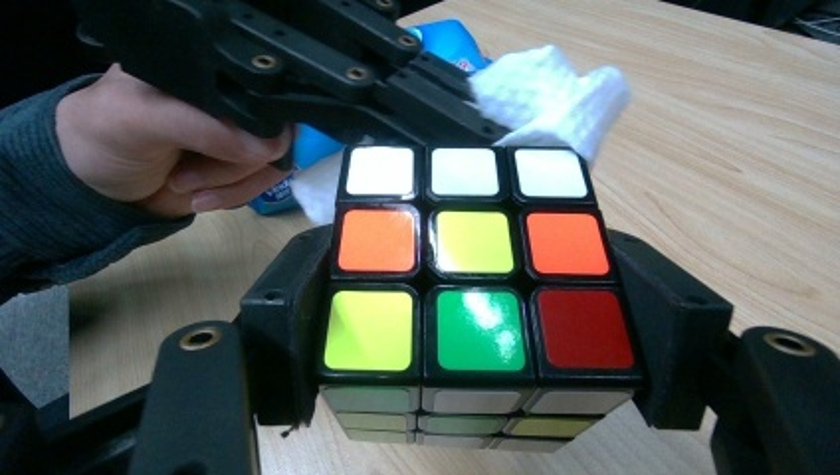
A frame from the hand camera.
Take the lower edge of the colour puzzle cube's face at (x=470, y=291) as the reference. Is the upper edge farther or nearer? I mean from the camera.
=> farther
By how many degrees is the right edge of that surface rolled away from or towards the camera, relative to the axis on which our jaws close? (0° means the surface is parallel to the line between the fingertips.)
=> away by 1 degree
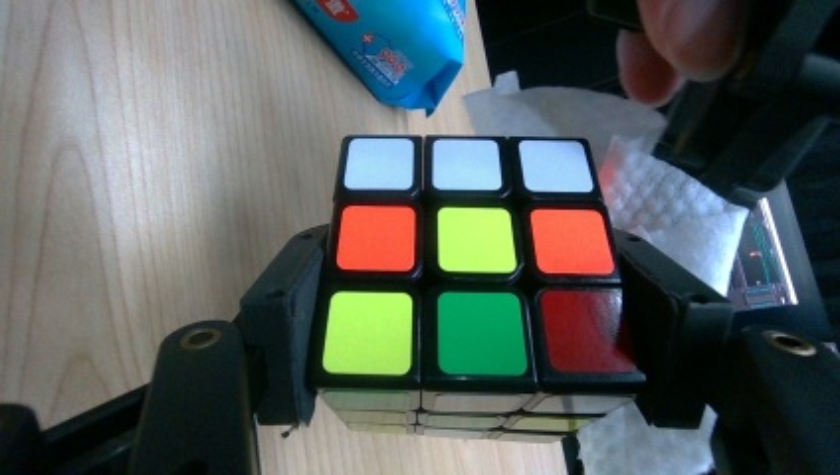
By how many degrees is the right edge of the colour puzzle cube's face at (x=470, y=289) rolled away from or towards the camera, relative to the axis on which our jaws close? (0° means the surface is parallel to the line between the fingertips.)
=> towards by 1 degree
